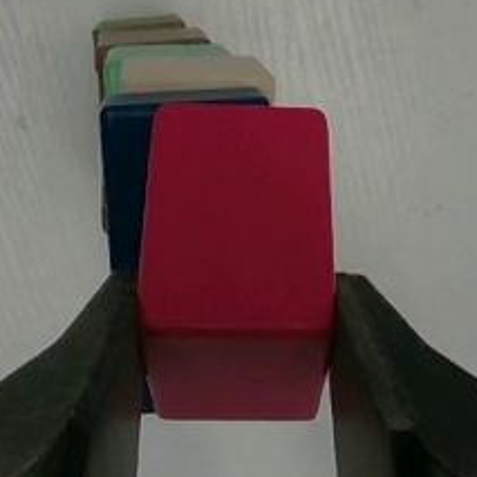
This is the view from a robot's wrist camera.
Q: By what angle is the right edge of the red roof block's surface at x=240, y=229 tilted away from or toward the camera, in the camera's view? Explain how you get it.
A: Normal (right, down, forward): x=0.05, y=-0.41, z=-0.91
Result: 3° away from the camera
